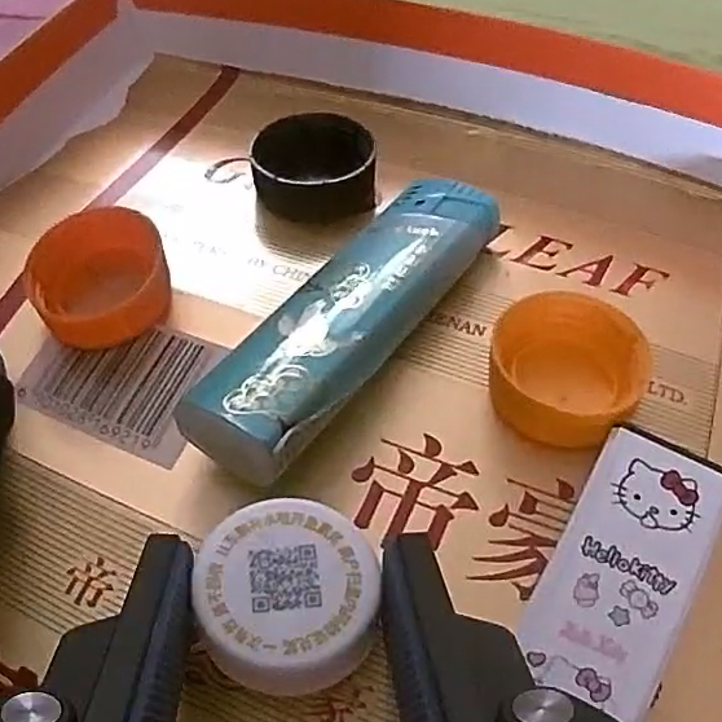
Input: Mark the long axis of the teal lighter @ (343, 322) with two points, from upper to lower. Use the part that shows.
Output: (478, 182) and (207, 461)
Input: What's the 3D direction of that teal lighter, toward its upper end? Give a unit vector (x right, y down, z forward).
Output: x=0.56, y=-0.62, z=0.55
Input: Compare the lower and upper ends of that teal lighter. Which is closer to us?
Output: Lower.
